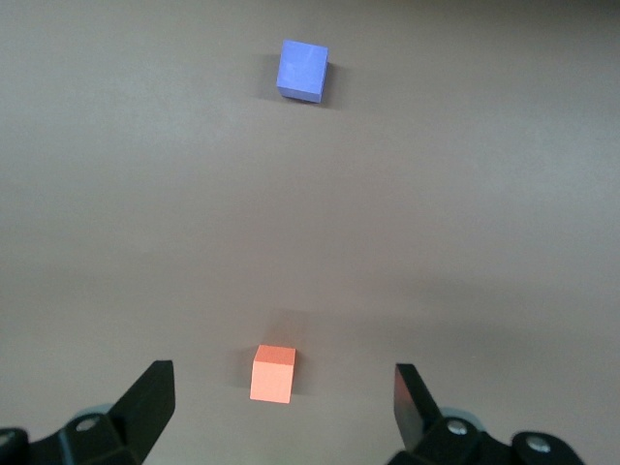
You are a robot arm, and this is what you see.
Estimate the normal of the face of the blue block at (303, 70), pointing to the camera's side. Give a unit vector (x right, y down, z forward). (-0.01, 0.19, -0.98)
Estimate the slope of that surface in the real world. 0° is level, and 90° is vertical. 2°
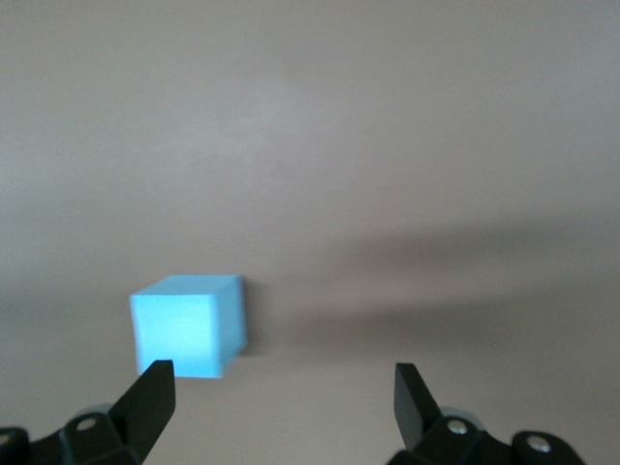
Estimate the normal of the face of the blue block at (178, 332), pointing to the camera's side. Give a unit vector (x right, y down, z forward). (-0.10, 0.07, -0.99)
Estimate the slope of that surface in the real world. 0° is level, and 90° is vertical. 3°
